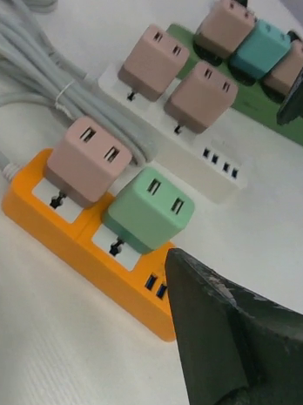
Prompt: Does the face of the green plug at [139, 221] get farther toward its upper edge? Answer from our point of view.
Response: no

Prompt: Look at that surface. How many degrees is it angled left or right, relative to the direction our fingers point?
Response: left by 29°

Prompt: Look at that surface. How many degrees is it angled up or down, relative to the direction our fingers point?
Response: up by 4°

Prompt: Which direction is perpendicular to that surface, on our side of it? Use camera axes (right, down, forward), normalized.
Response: [-0.37, 0.62, -0.69]

